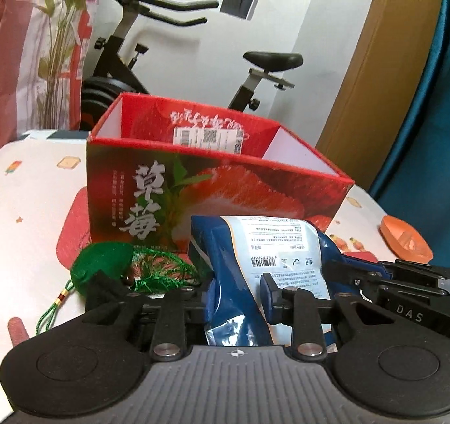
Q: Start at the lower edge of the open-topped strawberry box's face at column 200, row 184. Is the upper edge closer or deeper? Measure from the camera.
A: closer
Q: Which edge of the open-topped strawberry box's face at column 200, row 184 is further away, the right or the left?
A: right
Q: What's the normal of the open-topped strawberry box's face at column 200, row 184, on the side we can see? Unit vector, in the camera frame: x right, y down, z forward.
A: x=0.25, y=0.59, z=-0.77
